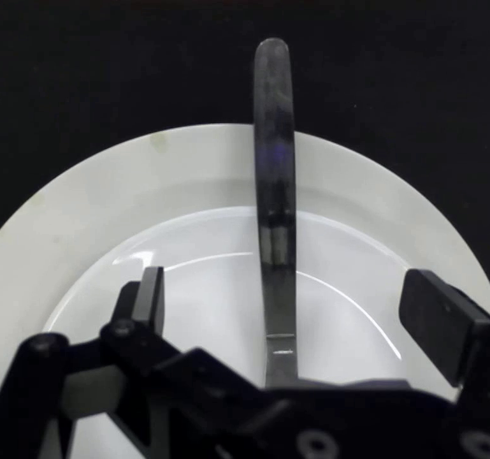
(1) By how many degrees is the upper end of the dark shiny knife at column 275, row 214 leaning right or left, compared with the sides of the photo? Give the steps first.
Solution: Ends: upper column 269, row 38; lower column 281, row 386
Result: 2 deg left.
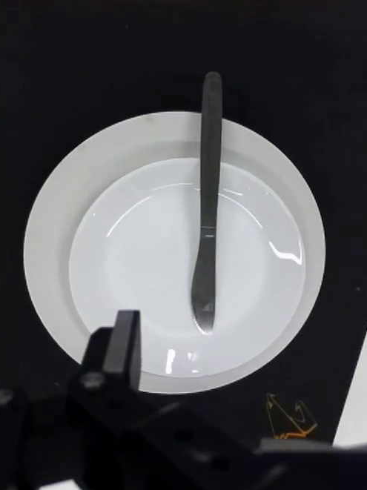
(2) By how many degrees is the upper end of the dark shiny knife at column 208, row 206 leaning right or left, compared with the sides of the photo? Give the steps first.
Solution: Ends: upper column 214, row 72; lower column 202, row 333
Result: 2 deg right.
